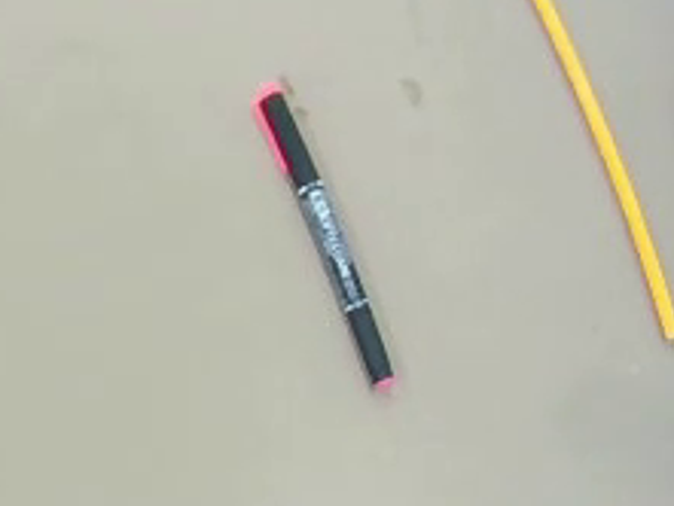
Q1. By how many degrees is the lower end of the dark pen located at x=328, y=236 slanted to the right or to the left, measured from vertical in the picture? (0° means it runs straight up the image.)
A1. Right by 22 degrees.

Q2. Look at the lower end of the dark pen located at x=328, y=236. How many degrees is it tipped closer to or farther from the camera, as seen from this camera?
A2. Closer by 14 degrees.

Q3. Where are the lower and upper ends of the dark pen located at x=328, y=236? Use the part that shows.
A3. x=386, y=389 and x=262, y=86

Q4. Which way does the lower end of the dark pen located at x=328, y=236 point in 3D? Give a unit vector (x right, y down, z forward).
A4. x=0.38, y=0.90, z=-0.22

